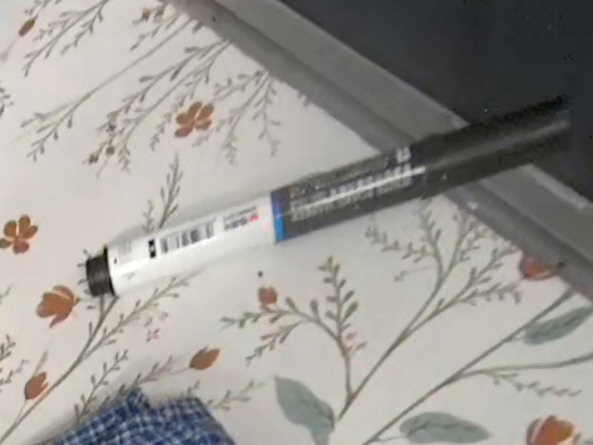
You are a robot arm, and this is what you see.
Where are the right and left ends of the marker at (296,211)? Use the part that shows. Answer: (569,119) and (80,283)
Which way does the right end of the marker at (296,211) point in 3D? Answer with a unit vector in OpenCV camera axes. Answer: x=0.97, y=-0.21, z=0.10
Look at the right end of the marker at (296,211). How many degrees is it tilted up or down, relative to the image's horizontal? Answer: 18° up
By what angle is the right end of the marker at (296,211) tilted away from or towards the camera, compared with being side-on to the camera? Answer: 6° away
